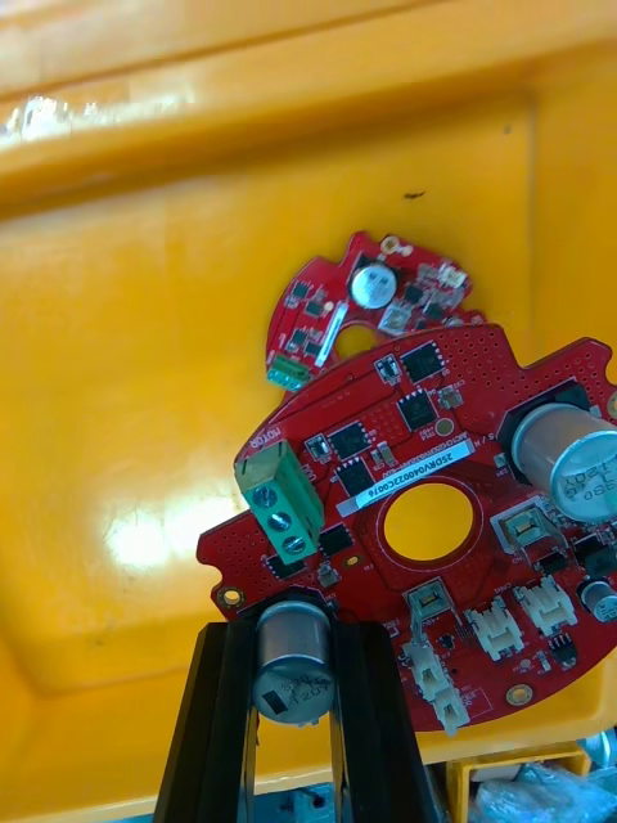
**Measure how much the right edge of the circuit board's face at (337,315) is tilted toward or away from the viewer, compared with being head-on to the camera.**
1° toward the viewer

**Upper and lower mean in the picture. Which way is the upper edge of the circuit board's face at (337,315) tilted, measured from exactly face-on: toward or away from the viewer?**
toward the viewer

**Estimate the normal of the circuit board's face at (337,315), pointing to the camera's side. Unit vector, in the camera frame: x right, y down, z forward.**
[-0.07, 0.37, -0.93]

